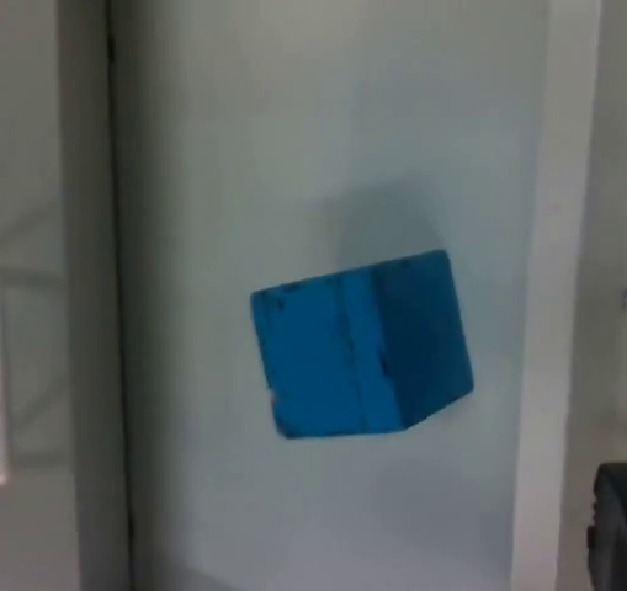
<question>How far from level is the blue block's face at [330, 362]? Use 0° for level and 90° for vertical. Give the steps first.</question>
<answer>Normal (right, down, forward): x=-0.63, y=0.09, z=-0.77
Up: x=-0.64, y=0.12, z=-0.76
Result: 2 degrees</answer>
